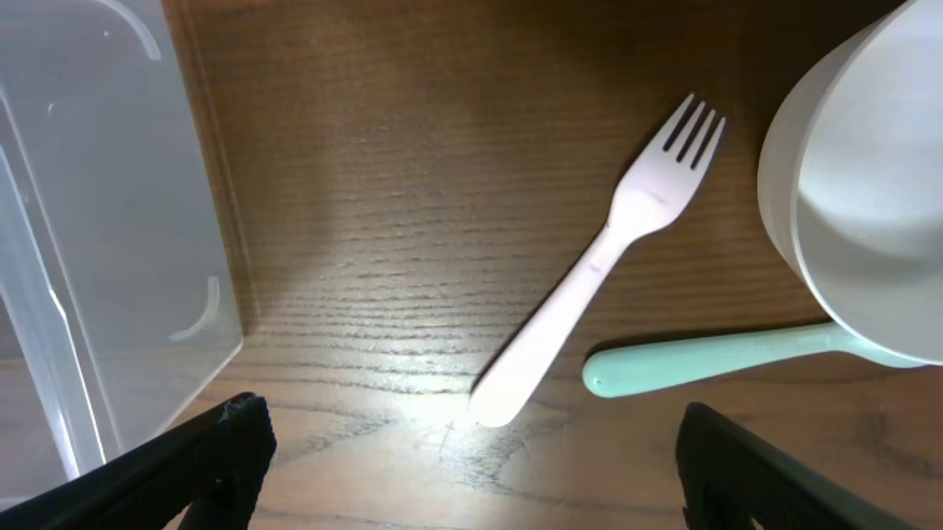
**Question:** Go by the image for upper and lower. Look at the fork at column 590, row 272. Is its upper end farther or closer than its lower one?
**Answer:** Closer

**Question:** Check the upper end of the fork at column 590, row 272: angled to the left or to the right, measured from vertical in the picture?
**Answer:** To the right

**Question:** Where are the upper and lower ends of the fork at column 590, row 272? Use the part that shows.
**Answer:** column 715, row 107 and column 477, row 421

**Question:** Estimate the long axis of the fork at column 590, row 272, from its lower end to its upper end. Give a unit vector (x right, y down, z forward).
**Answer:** x=0.52, y=-0.79, z=-0.33

